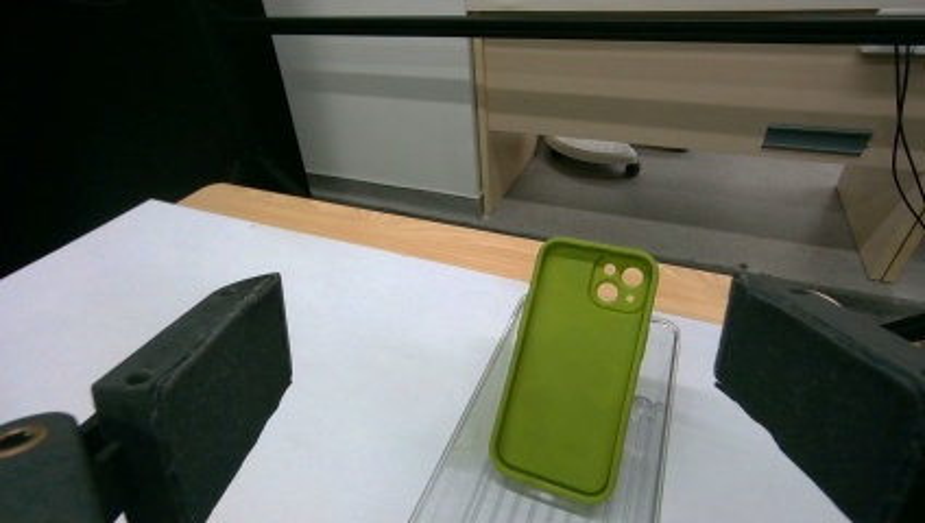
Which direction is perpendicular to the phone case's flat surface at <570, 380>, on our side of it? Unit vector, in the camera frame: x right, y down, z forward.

(-0.28, -0.26, -0.92)

